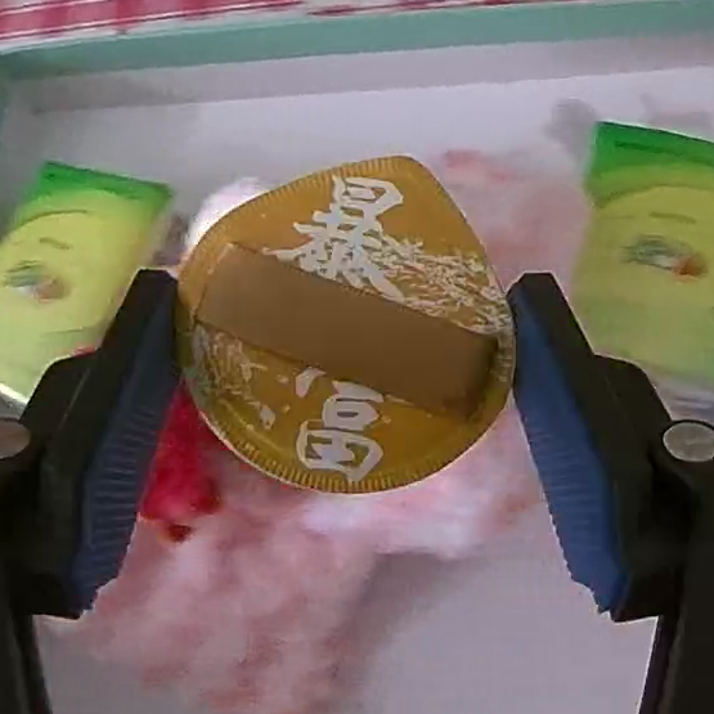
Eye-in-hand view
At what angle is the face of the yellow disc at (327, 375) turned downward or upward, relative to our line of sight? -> 6 degrees down
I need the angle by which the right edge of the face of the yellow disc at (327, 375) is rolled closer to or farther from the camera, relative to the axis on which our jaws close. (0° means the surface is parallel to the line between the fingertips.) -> 5 degrees closer
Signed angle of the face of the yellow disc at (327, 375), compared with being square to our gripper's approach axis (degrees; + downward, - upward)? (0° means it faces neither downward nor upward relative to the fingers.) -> -30
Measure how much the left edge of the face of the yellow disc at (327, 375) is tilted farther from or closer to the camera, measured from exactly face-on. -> 6 degrees farther
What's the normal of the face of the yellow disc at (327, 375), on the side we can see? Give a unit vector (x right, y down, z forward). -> [-0.06, 0.08, -1.00]
